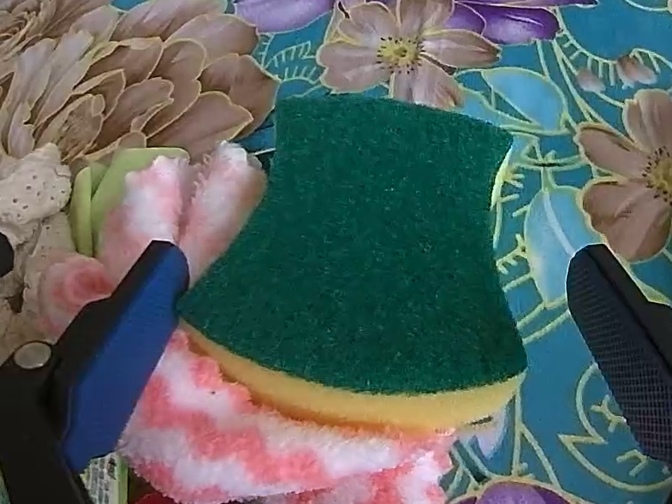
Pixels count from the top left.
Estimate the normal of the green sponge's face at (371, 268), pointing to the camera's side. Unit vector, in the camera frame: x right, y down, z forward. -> [0.02, -0.59, -0.81]
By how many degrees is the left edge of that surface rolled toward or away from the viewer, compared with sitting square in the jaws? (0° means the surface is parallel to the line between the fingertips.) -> Toward the viewer by 4°.
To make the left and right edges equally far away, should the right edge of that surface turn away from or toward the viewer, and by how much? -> Turn it toward the viewer by 5°.
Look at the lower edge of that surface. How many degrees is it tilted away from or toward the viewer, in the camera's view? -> Toward the viewer by 35°.
